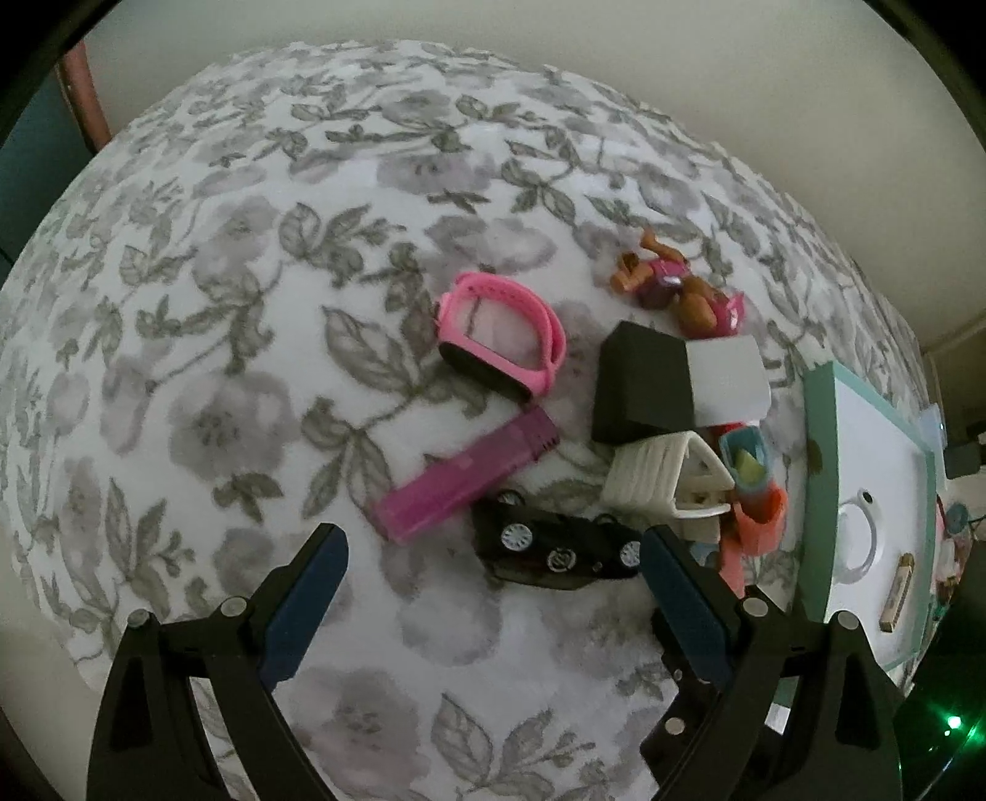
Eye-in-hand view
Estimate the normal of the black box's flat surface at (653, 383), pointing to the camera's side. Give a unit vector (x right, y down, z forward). (0.17, -0.40, -0.90)
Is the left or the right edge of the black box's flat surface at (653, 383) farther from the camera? right
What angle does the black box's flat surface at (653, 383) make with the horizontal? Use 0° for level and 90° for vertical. 5 degrees
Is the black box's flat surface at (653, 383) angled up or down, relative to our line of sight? up
